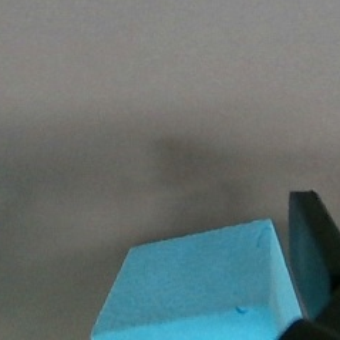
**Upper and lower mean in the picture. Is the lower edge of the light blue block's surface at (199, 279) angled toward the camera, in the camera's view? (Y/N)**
Y

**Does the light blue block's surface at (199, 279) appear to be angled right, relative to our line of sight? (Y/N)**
N

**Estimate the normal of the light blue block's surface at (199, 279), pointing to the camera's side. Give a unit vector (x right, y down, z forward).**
(-0.26, -0.94, -0.23)

